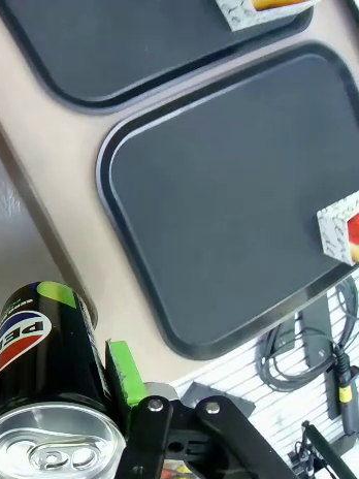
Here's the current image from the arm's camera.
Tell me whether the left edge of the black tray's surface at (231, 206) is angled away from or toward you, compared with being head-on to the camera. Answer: Toward me
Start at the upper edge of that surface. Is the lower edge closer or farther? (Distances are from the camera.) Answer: Farther
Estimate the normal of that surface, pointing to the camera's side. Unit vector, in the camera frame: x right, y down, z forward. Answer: (0.30, 0.21, -0.93)
